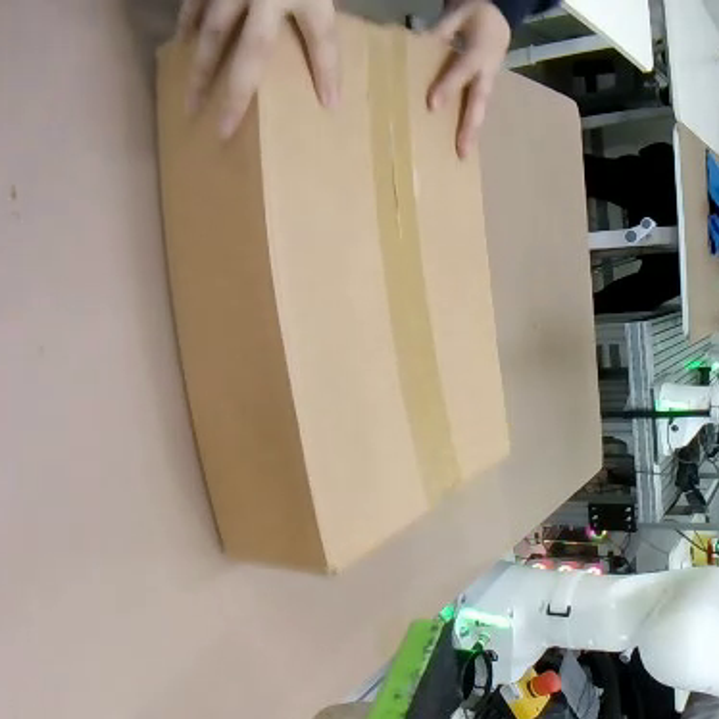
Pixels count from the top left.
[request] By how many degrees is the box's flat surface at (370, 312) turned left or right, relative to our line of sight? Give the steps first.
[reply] Normal (right, down, forward): (0.76, -0.04, -0.65)
Result: right by 50 deg
